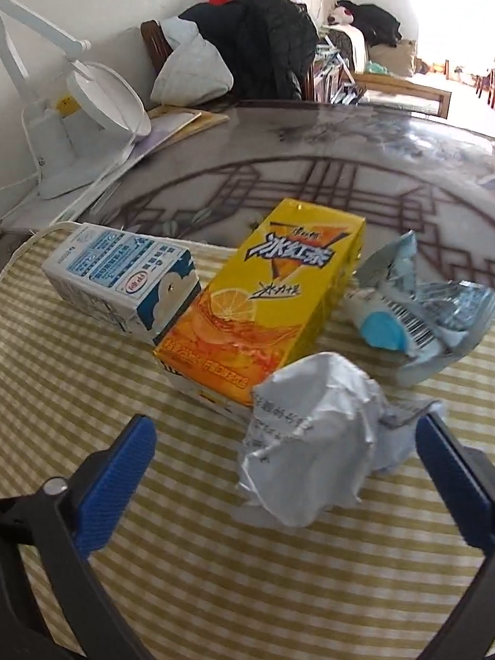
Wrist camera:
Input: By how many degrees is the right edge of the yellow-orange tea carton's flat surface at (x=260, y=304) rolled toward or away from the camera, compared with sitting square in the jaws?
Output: toward by 4°
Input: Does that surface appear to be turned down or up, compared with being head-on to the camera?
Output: up
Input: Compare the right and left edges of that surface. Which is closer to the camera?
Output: right
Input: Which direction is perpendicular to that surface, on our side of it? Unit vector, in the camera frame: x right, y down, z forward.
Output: x=-0.16, y=-0.56, z=-0.81
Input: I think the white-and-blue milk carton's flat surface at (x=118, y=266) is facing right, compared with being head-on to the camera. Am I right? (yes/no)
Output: no
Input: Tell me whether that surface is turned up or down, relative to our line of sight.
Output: up
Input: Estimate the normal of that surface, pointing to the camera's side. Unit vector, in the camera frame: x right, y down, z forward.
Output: x=-0.13, y=-0.57, z=-0.81
